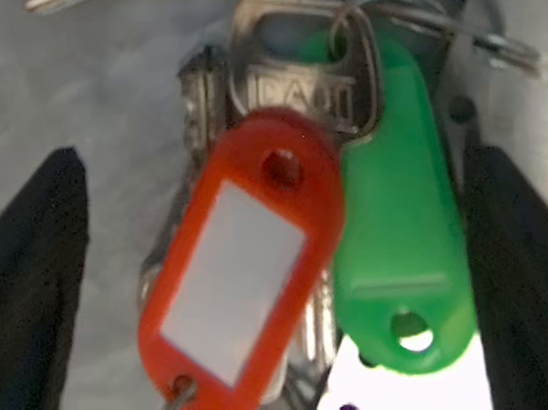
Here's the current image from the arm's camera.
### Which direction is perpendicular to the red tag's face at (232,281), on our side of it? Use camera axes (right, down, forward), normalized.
[-0.22, 0.53, -0.82]

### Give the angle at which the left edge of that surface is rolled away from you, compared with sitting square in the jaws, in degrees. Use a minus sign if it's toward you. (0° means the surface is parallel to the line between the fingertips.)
14

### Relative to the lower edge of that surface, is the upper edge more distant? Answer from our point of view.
no

